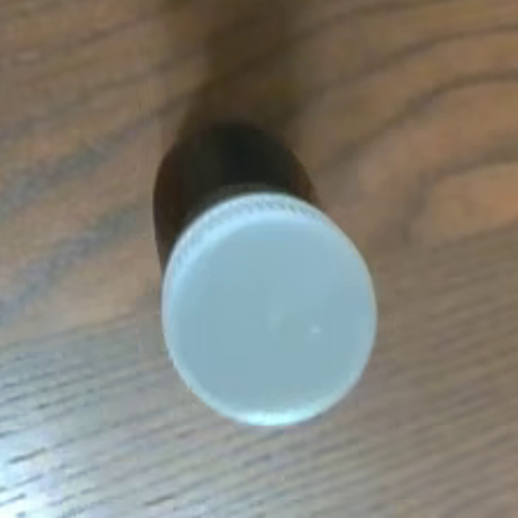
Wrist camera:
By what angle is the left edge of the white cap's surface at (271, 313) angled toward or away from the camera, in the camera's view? Toward by 4 degrees
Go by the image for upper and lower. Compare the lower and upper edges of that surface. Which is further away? Lower
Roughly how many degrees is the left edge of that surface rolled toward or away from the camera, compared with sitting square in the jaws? Toward by 5 degrees
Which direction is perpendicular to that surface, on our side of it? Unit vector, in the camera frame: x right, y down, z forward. [0.05, 0.22, -0.97]
